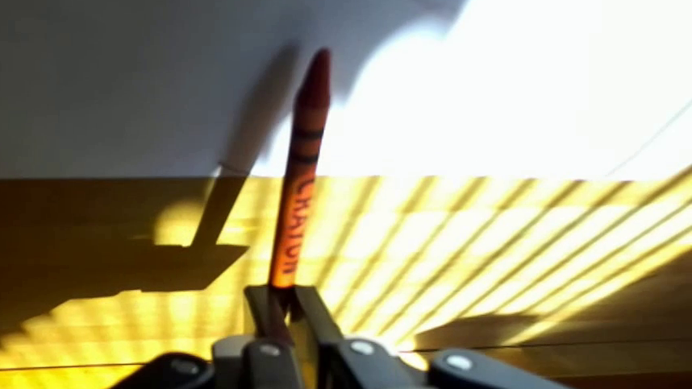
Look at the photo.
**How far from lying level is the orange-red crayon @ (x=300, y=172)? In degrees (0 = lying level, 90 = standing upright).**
20 degrees.

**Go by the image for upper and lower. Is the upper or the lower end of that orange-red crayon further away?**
Lower.

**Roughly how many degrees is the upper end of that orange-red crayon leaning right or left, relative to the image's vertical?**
Right by 9 degrees.

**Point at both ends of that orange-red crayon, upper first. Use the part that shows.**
(x=321, y=48) and (x=282, y=288)

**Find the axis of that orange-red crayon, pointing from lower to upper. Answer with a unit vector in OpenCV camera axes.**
(0.17, -0.78, -0.60)

